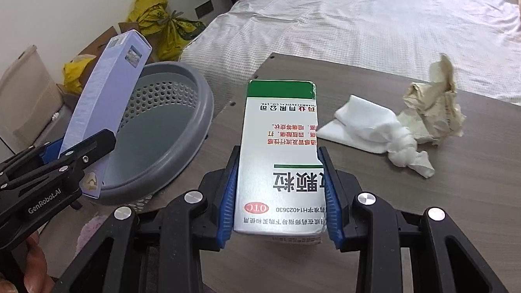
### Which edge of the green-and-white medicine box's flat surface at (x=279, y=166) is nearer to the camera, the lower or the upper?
lower

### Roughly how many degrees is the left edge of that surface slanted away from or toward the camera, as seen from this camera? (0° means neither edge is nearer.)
1° away

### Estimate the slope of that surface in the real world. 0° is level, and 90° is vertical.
15°

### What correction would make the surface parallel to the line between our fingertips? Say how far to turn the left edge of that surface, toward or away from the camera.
turn it 2° toward the camera

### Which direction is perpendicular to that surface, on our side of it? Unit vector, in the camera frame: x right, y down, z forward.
(-0.09, -0.40, -0.91)

